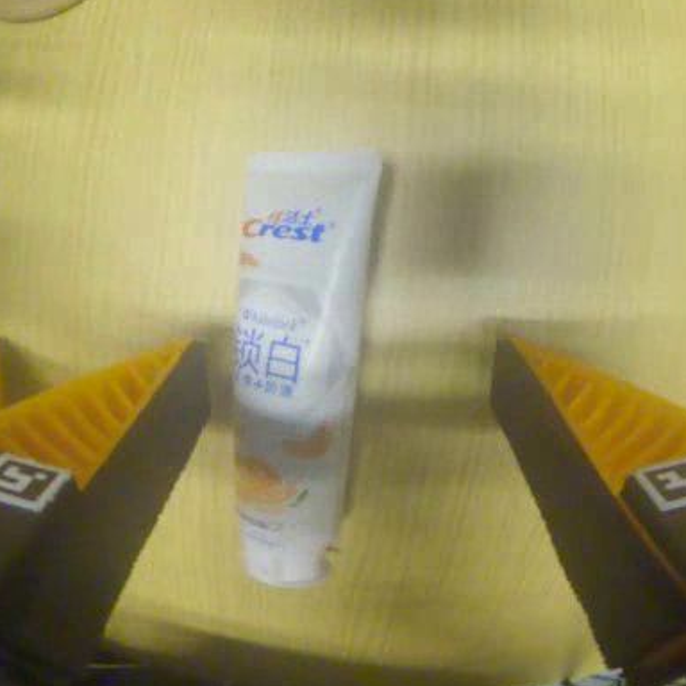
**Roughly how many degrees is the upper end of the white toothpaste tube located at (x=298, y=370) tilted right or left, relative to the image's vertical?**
right by 4 deg

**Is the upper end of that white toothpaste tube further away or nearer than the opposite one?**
nearer

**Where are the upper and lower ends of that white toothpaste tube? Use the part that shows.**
(x=314, y=146) and (x=286, y=586)

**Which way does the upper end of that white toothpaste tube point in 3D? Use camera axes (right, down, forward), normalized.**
[0.06, -0.98, -0.19]

